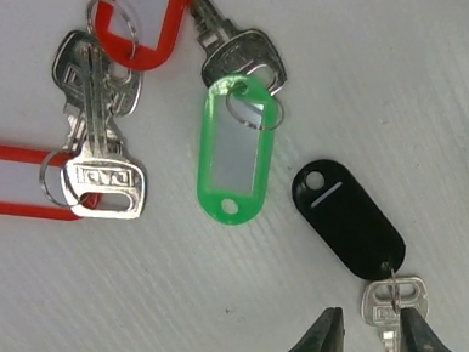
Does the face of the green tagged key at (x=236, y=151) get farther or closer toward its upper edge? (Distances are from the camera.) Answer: closer
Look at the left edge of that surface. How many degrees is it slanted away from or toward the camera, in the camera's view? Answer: 12 degrees away
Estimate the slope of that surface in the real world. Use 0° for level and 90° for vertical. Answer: 2 degrees
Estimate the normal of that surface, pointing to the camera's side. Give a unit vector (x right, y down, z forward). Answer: (-0.21, 0.23, -0.95)
